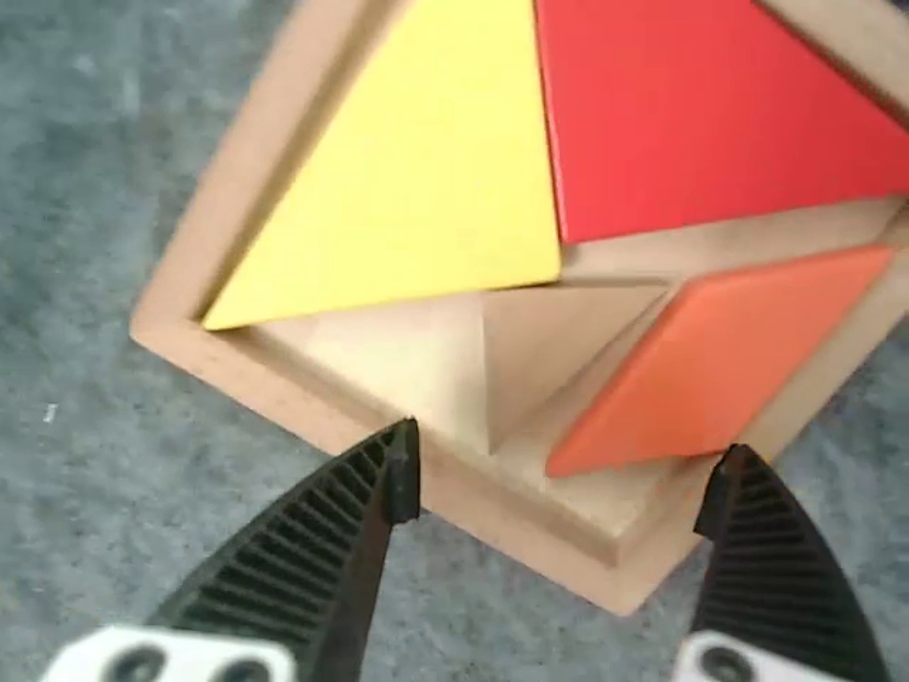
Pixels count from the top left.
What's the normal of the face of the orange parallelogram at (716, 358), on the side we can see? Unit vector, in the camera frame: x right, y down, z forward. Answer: (-0.03, 0.34, -0.94)
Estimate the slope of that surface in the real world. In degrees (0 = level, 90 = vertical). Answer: 3 degrees
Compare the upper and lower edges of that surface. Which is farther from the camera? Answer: Lower
